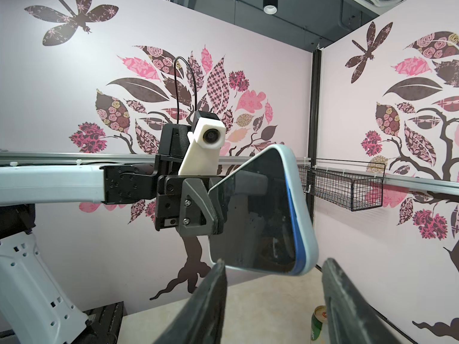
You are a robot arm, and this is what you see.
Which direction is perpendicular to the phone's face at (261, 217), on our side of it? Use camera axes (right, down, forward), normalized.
(-0.93, 0.01, -0.38)
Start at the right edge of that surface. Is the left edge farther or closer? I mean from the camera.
farther
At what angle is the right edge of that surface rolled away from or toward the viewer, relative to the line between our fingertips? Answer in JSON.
{"direction": "toward", "degrees": 55}
